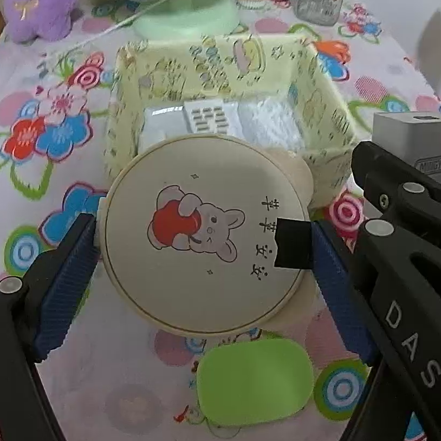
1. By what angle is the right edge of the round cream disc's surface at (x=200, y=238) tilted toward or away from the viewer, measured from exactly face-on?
Away by 6°.
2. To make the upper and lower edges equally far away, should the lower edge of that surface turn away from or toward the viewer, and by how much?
Turn it away from the viewer by 6°.
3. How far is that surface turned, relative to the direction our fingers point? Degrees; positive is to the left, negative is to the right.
-7
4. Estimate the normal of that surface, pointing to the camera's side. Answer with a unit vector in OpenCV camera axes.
x=0.15, y=-0.17, z=-0.97
